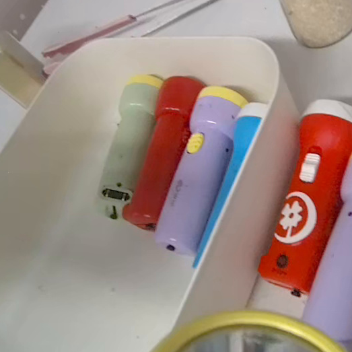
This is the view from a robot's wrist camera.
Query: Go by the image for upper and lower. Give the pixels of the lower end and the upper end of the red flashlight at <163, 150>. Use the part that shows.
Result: <142, 228> and <185, 75>
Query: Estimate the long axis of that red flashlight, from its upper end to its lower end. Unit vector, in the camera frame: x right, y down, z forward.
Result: (-0.25, 0.91, -0.34)
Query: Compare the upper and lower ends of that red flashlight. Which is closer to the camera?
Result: The lower end.
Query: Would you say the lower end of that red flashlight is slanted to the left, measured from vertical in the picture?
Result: Yes.
